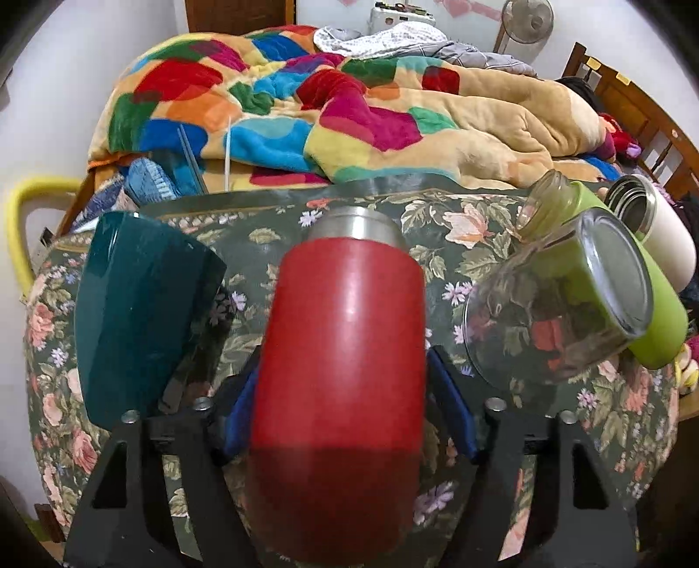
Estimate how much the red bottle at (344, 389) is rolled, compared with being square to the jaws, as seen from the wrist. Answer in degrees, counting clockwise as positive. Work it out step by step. Ends: upper (357, 207); lower (330, 564)
Axis, lower to upper (right, down, forward): x=0.07, y=-0.91, z=0.41
Fingers: x=-0.01, y=-0.27, z=0.96
Result: 5
